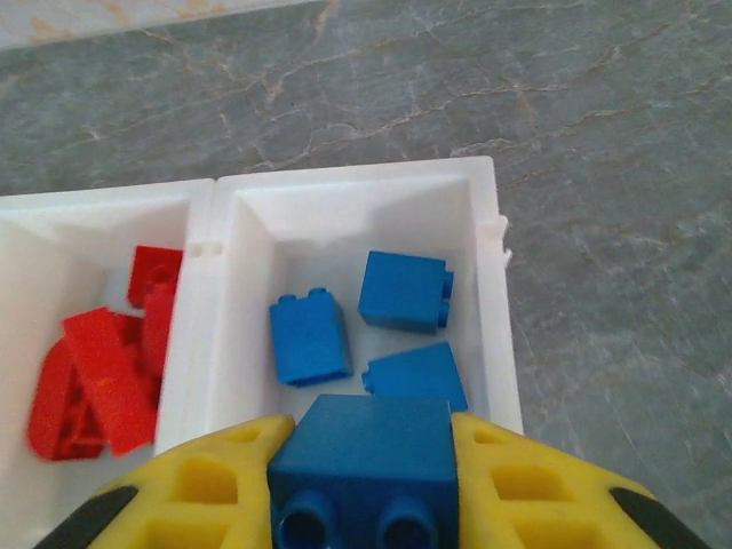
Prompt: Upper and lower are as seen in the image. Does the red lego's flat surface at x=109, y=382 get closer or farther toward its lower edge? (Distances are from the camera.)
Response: closer

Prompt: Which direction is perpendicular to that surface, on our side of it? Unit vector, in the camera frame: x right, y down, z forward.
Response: x=0.44, y=-0.36, z=-0.82

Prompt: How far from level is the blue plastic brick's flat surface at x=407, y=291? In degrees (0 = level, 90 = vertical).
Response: 3°

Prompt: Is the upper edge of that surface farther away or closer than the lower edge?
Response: farther away

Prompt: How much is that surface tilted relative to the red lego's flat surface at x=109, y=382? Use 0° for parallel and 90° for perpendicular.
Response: 32°

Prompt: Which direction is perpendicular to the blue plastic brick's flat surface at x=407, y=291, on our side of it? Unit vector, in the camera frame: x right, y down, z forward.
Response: x=-0.10, y=-0.32, z=-0.94

